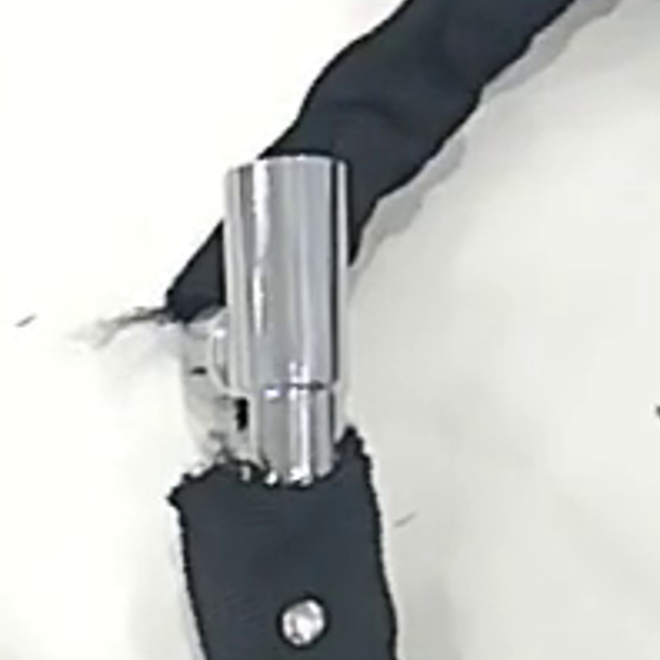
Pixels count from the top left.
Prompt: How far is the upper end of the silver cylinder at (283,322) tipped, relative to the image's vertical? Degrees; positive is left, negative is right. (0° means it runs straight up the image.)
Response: 0

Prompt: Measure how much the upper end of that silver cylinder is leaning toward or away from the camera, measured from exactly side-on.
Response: 15 deg away.

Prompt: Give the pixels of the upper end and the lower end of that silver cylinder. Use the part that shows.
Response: (283,157) and (282,482)

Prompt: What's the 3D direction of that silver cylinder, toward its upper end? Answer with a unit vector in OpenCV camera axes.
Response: [-0.01, -0.97, 0.25]

